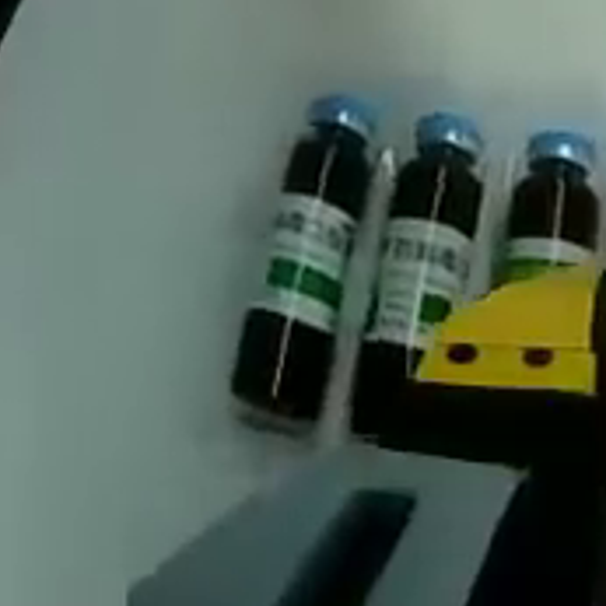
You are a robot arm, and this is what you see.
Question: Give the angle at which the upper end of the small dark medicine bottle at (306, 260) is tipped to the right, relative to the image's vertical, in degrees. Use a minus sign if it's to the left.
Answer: 14

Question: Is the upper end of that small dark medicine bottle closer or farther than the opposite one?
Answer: Farther.

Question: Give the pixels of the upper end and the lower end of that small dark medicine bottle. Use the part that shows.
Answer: (352, 97) and (273, 423)

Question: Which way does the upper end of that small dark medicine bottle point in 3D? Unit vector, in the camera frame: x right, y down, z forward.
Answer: x=0.26, y=-0.93, z=0.25

